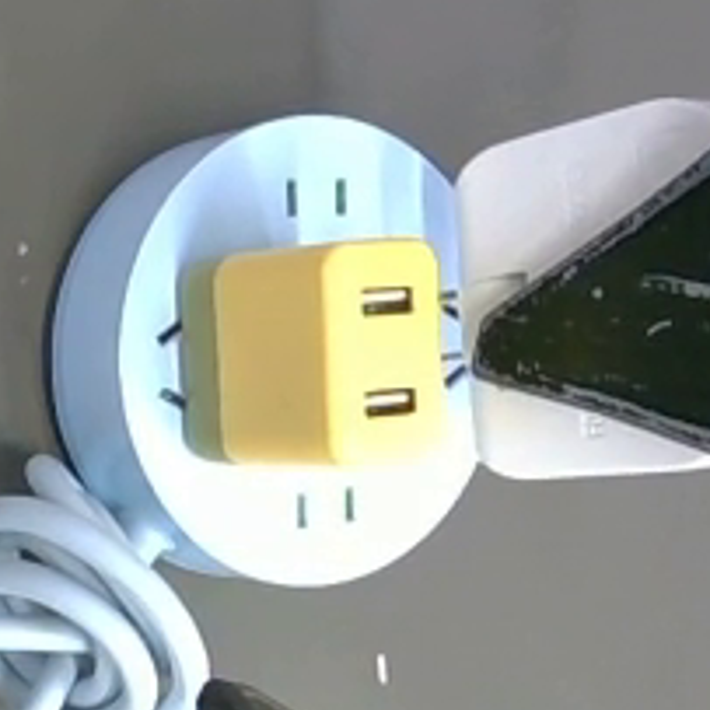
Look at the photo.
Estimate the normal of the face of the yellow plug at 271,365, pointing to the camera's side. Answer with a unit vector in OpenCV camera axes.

(-0.73, 0.04, -0.68)

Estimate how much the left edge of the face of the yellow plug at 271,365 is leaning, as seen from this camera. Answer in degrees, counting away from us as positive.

50

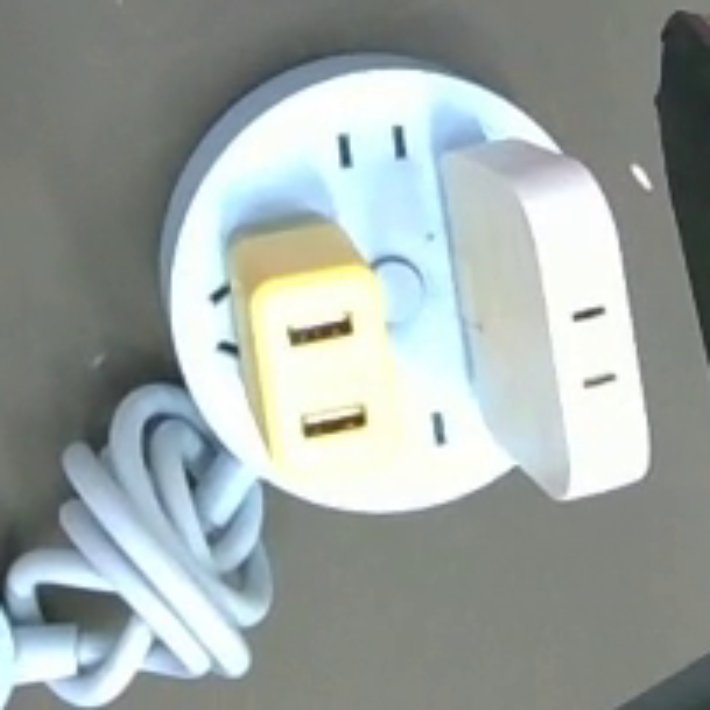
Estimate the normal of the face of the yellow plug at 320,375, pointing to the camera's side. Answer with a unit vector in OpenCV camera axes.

(0.20, 0.31, -0.93)

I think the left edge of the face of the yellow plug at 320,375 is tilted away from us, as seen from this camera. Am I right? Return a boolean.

false

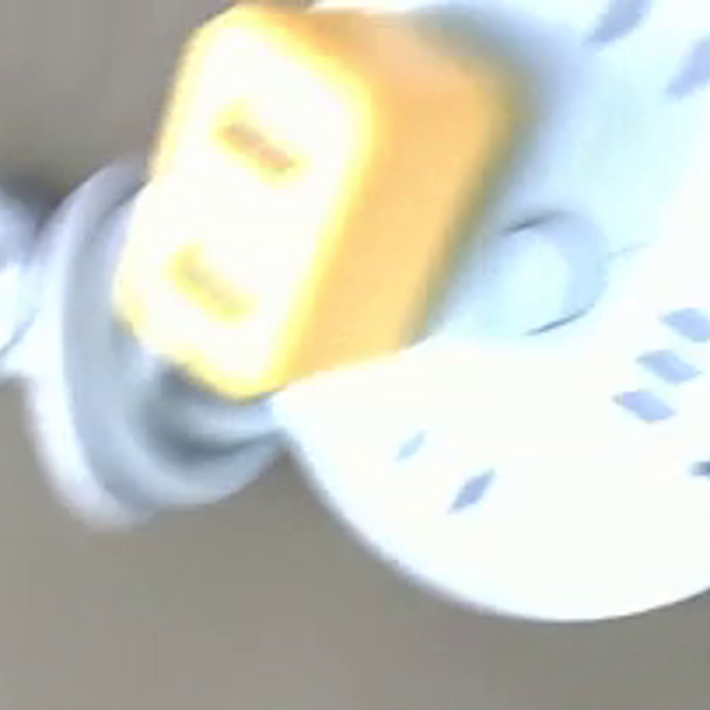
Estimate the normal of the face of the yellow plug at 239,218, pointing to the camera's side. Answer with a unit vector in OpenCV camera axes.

(-0.50, 0.13, -0.86)

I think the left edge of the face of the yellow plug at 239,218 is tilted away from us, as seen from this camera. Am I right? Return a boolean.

true

